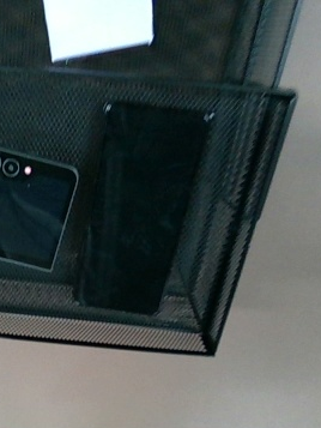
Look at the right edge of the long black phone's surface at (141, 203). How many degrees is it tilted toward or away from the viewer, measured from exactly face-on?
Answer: 5 degrees away from the viewer
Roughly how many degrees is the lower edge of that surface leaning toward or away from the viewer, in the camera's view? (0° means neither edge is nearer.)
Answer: 18 degrees away from the viewer
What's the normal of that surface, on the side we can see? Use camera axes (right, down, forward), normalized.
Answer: (0.11, 0.33, -0.94)
